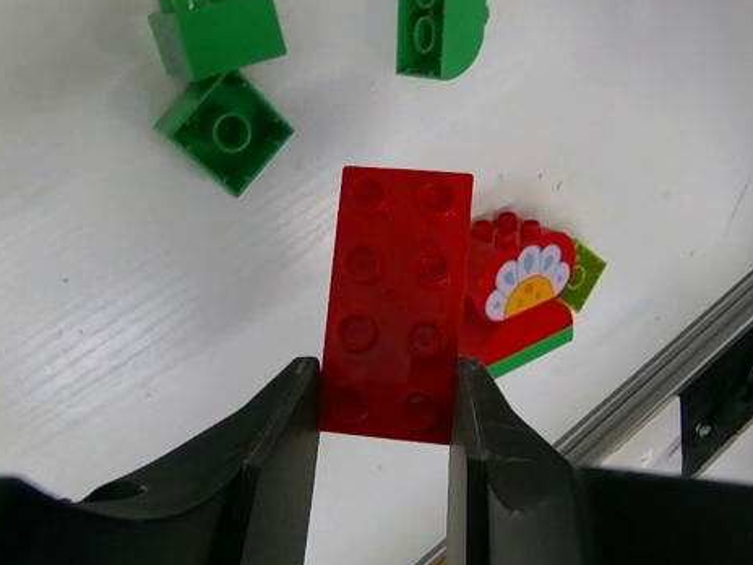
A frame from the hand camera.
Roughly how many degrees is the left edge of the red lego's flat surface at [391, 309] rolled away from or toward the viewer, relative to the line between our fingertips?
4° away from the viewer.
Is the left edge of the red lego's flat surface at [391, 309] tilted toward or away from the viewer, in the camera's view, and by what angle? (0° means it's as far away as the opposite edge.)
4° away from the viewer.
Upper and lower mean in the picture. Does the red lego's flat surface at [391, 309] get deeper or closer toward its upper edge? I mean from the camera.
Deeper.
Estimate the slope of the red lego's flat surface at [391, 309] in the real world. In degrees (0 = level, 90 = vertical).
49°.
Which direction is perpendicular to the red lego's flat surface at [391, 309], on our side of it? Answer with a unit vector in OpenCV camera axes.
(-0.09, -0.20, -0.98)
